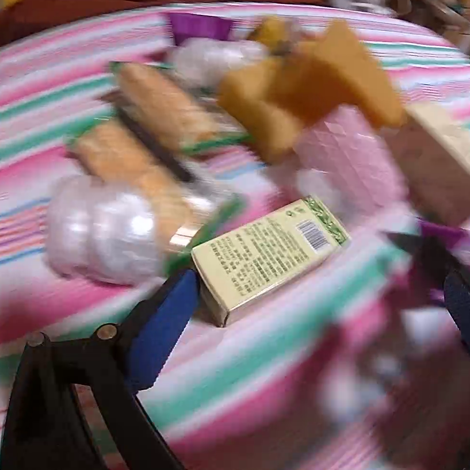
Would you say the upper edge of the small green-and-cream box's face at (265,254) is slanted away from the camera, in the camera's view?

Yes

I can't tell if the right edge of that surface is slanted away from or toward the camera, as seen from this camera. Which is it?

Away from the camera

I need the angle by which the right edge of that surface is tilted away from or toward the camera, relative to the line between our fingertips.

Away from the camera by 21 degrees

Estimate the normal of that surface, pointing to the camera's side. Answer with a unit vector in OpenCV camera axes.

x=0.14, y=-0.44, z=-0.89

